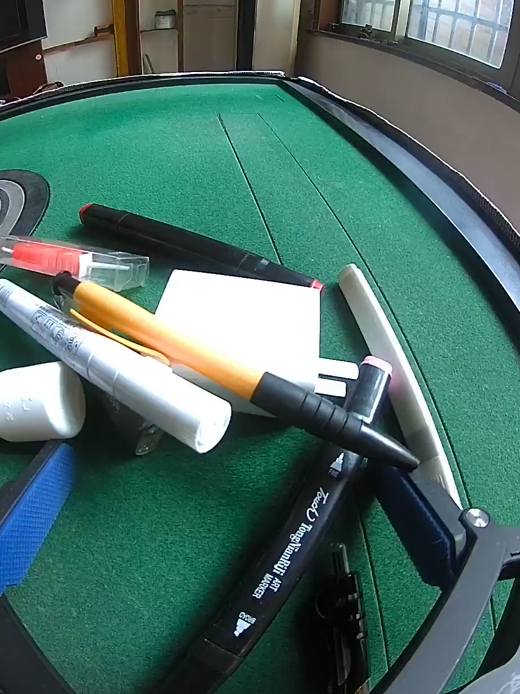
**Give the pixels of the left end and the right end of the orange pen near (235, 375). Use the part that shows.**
(54, 278) and (417, 465)

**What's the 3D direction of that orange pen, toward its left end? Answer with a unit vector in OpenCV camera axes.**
x=-0.89, y=-0.44, z=0.11

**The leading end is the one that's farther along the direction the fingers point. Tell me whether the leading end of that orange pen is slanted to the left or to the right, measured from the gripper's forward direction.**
Left.

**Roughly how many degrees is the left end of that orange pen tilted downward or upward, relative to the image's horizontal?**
27° up.

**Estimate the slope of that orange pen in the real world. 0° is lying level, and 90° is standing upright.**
4°.

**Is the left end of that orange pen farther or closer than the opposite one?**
Farther.

